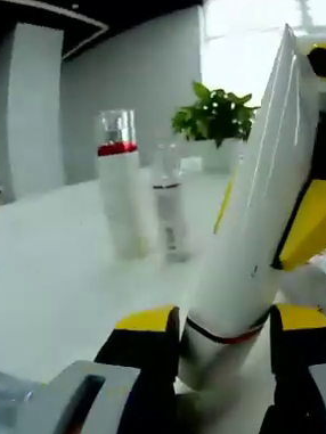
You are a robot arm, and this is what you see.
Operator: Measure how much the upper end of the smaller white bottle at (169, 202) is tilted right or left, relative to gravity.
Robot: Right by 2°.
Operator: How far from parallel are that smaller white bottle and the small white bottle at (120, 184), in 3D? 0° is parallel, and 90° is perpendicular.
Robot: 1°.
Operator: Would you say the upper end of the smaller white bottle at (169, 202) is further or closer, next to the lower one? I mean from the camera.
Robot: Closer.
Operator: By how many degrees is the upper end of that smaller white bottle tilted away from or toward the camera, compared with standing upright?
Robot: Away by 4°.
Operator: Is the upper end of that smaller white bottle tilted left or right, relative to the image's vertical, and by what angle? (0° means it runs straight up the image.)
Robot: Left by 5°.
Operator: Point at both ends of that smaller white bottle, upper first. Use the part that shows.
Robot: (165, 142) and (175, 262)
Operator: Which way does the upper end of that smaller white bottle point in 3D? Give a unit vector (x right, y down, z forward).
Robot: x=-0.09, y=-0.97, z=-0.23
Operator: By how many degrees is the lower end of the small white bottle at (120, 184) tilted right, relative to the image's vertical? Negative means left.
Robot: 6
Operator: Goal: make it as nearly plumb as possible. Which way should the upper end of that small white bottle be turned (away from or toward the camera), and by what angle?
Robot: Turn it toward the camera by 3°.
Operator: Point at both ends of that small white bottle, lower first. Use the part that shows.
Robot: (131, 259) and (115, 109)
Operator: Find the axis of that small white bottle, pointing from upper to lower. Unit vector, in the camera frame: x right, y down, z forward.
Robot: x=0.11, y=0.97, z=0.23
